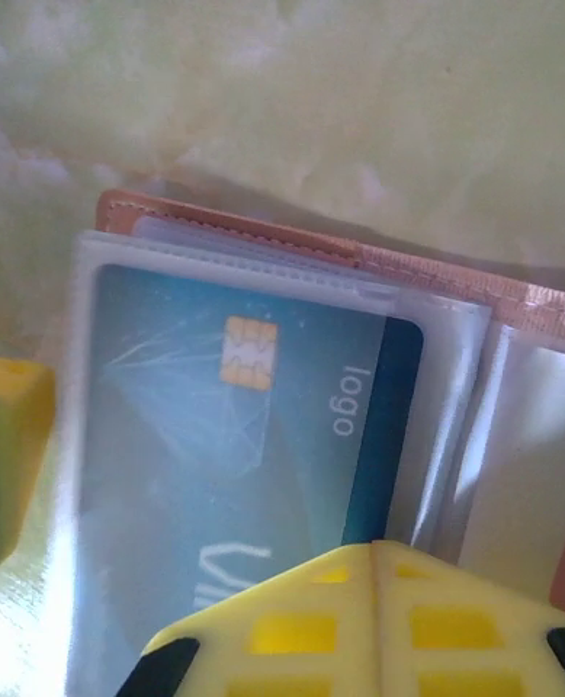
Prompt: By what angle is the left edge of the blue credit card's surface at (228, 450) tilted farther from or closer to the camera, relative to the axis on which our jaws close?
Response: 12° farther from the camera

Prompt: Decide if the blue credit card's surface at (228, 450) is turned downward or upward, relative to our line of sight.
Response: downward

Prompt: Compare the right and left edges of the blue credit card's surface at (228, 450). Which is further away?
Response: the left edge

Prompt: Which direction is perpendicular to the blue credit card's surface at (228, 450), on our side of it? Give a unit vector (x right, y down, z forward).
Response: [-0.35, 0.15, -0.93]

